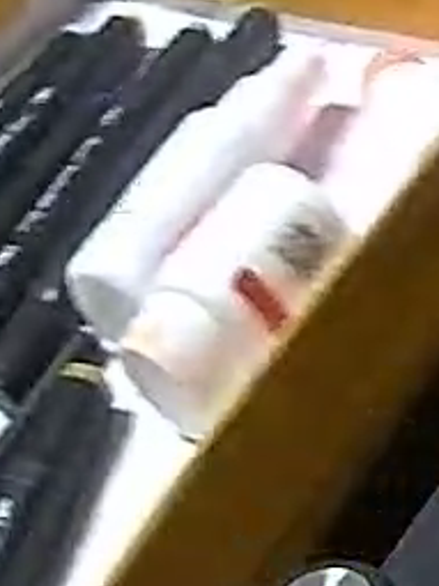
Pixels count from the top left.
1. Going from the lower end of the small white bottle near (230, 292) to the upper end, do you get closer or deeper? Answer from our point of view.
deeper
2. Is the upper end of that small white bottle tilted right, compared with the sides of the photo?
yes
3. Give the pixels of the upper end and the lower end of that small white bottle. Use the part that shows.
(313, 182) and (150, 404)
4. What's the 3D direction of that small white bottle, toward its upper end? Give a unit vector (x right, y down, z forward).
(0.60, -0.73, 0.31)
